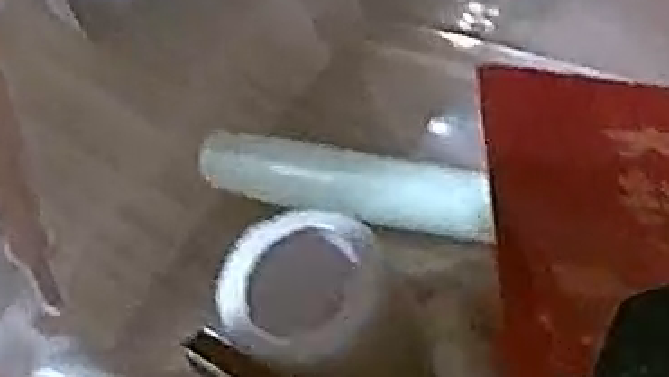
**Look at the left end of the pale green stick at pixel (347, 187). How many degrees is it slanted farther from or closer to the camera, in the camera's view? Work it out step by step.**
Ends: left (199, 155); right (498, 214)
Axis, right to left (right, down, forward): (-0.78, -0.13, 0.61)
Result: 38 deg farther

